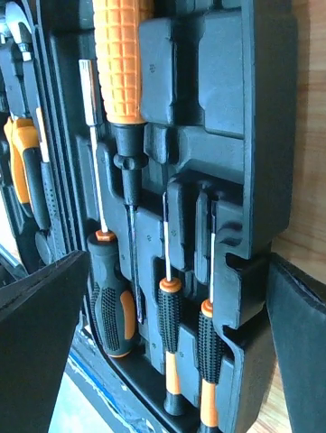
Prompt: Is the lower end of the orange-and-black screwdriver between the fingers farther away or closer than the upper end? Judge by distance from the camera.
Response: Farther away

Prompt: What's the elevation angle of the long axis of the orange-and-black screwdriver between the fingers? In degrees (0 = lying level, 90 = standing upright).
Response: 1°

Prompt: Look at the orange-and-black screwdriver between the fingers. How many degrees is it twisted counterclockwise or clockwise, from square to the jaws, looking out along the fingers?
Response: Counterclockwise by 1°

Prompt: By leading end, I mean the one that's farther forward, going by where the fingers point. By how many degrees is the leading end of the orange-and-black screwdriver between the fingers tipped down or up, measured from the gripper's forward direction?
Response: Up by 63°

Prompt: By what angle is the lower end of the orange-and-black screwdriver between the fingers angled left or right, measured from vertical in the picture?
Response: Right by 2°

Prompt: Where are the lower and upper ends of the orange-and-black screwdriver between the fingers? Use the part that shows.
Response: (172, 415) and (165, 193)

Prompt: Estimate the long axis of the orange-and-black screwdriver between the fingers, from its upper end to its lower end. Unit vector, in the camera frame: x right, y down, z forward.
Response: [0.03, 0.92, 0.38]

